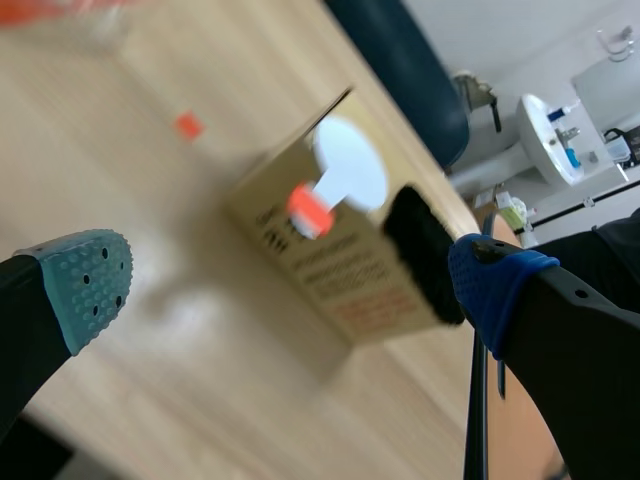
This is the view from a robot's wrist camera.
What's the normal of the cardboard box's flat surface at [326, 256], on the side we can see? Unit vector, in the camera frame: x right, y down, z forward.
[-0.40, 0.60, -0.69]
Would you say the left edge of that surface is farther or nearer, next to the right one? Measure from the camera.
farther
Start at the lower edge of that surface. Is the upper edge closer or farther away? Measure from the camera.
closer
